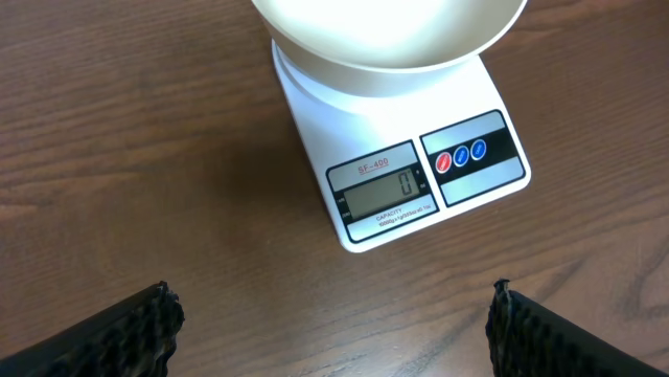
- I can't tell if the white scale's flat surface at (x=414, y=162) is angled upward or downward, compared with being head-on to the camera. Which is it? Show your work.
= Normal (right, down, forward): x=0.08, y=-0.13, z=-0.99
Result: Up
